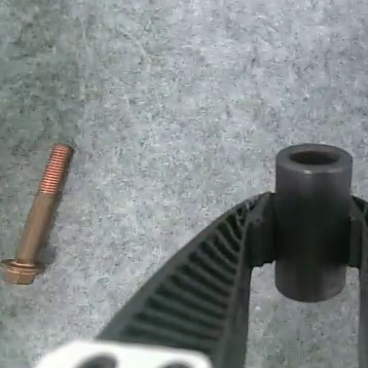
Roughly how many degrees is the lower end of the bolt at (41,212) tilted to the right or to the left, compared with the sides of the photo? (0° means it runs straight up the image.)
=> 19° left
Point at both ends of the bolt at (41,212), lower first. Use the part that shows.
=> (16,284) and (65,145)
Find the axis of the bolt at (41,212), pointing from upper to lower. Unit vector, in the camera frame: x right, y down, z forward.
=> [-0.27, 0.96, 0.01]
